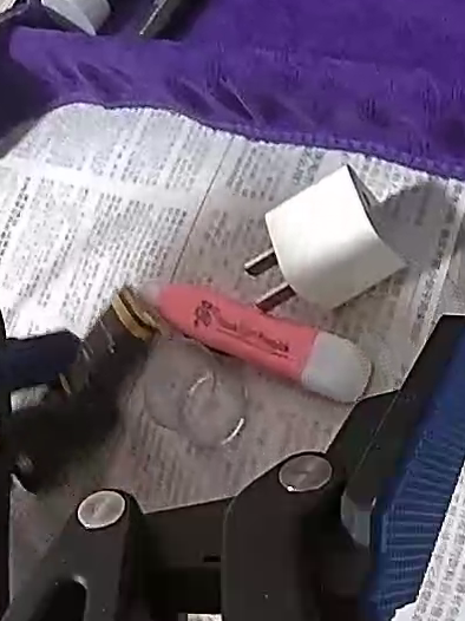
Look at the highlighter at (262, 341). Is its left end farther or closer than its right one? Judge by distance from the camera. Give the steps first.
Ends: left (158, 293); right (368, 384)
Axis, right to left (right, down, forward): (-0.70, -0.27, 0.66)
Result: farther

